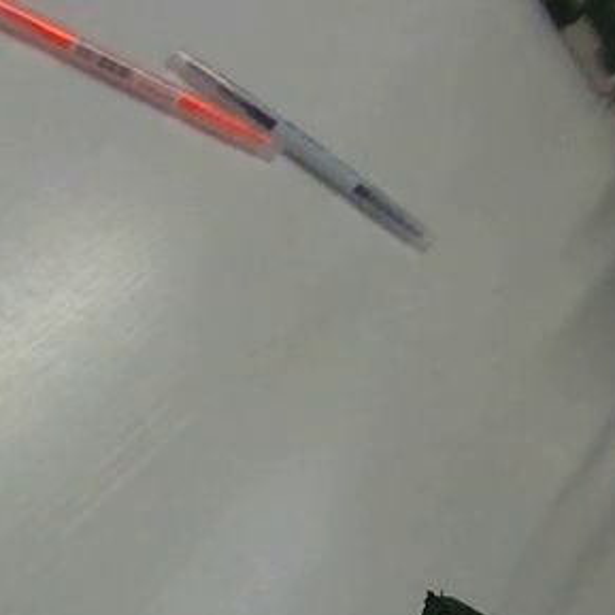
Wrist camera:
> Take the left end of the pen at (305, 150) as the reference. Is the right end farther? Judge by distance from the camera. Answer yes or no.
Yes
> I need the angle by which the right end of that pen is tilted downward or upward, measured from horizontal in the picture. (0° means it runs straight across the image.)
37 degrees down
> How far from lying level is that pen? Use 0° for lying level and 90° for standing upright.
0 degrees
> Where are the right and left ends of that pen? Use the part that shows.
(429, 243) and (173, 52)
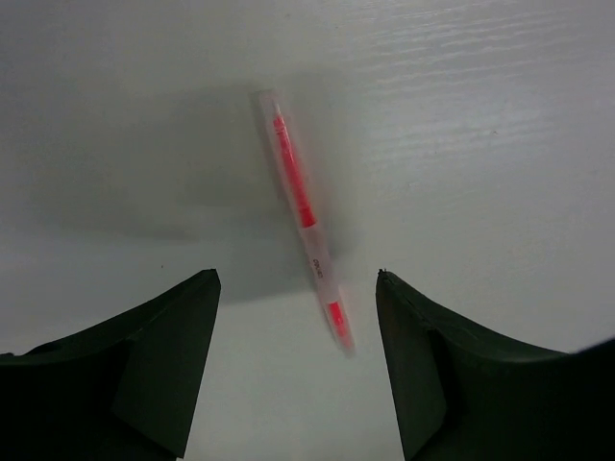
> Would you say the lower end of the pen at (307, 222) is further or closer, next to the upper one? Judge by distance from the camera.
Further
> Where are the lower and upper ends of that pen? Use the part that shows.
(347, 352) and (265, 90)
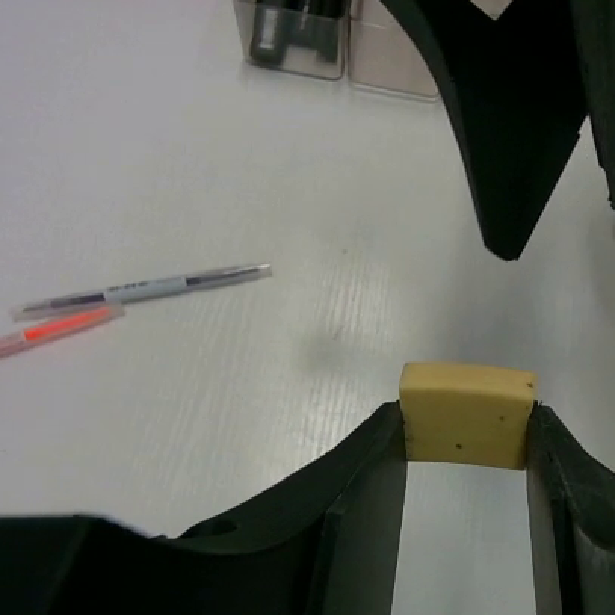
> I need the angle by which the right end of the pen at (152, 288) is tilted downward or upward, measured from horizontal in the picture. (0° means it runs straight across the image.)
10 degrees up
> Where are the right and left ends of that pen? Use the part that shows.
(270, 268) and (10, 312)
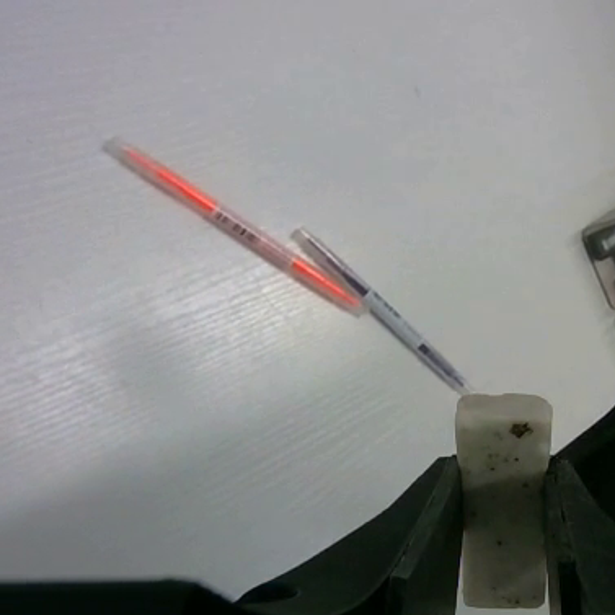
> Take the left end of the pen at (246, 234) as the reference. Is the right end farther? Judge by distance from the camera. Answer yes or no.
Yes
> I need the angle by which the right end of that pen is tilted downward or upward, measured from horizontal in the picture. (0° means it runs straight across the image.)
34 degrees down
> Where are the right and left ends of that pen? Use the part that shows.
(362, 311) and (107, 141)
